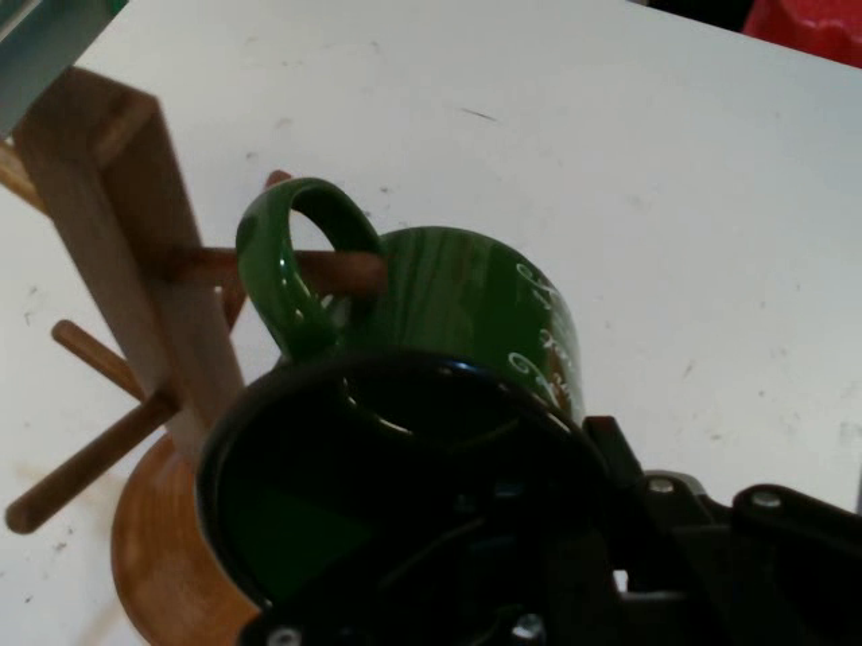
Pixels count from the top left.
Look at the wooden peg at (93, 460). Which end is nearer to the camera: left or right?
left
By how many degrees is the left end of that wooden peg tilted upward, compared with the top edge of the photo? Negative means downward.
-39
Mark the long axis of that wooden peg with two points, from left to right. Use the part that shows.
(10, 528) and (169, 398)
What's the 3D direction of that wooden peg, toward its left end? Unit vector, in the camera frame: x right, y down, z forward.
x=-0.35, y=0.43, z=-0.83
